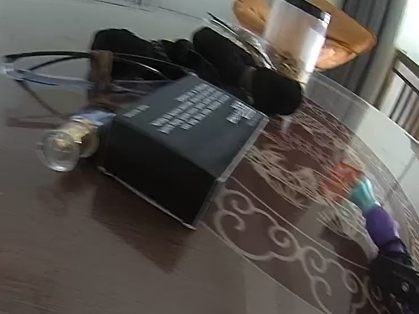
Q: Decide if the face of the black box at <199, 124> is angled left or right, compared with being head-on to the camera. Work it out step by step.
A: Normal (right, down, forward): [0.37, -0.77, -0.51]
Result: Right
